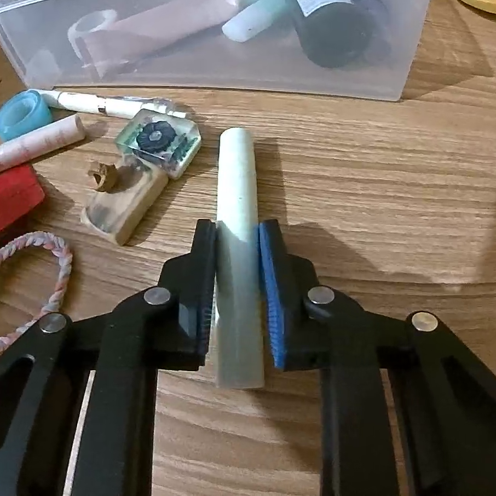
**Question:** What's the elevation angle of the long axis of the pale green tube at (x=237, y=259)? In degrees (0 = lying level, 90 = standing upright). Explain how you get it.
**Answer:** Ends: lower (x=238, y=388); upper (x=236, y=127)
Axis, upper to lower (right, down, forward): (0.02, 0.93, -0.36)
Up: (-0.09, -0.39, -0.92)
Result: 2 degrees

